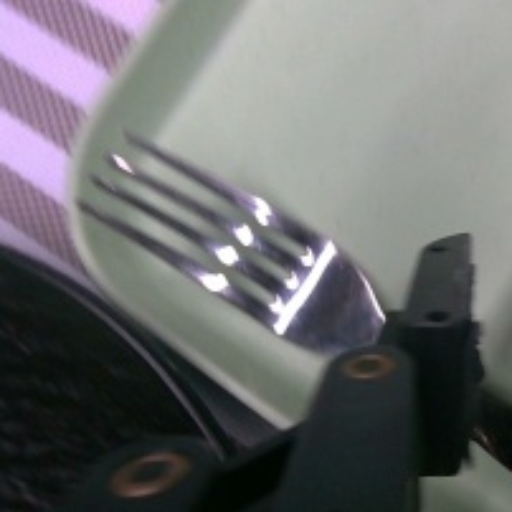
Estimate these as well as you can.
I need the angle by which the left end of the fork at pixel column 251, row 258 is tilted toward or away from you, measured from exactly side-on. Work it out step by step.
Ends: left column 101, row 164; right column 375, row 336
Axis, right to left (right, down, forward): [-0.75, -0.50, 0.43]
Result: away by 28°
